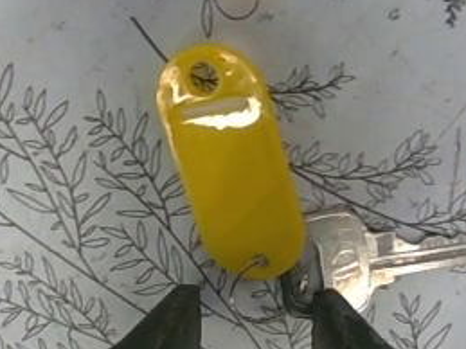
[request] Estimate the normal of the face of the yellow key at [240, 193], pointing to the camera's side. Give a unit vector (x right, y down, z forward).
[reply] (0.01, 0.35, -0.94)
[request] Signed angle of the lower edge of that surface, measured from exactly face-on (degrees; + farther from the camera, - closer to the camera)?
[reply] 22
